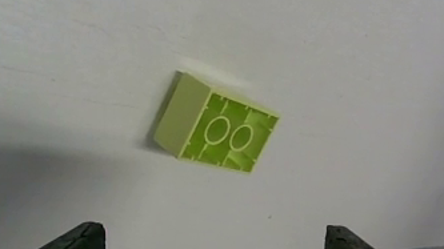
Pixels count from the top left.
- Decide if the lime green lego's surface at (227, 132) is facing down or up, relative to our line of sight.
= down
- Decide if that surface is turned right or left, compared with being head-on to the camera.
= right
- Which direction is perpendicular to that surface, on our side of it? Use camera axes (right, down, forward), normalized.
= [0.60, 0.41, -0.68]
